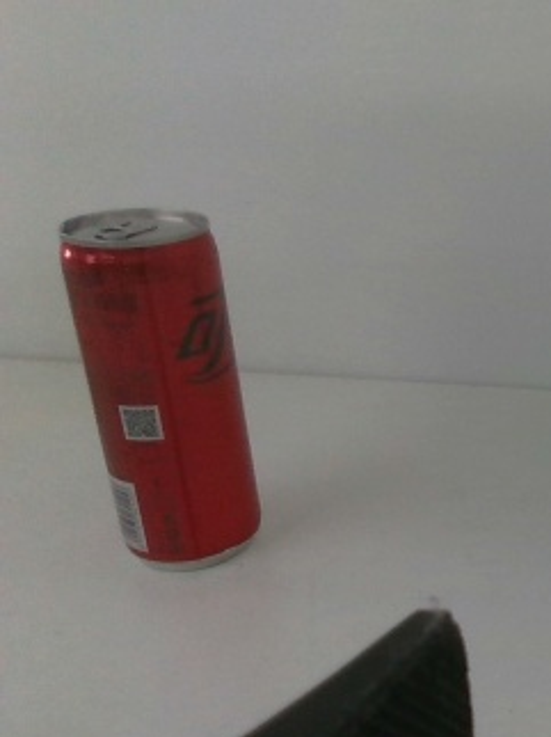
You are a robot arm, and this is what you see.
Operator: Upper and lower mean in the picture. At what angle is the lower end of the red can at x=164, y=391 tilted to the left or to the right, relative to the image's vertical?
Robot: right by 11 deg
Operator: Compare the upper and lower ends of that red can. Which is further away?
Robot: lower
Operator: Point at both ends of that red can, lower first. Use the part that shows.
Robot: x=197, y=566 and x=131, y=209
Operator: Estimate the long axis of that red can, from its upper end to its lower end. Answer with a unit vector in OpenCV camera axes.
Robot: (0.11, 0.93, 0.34)
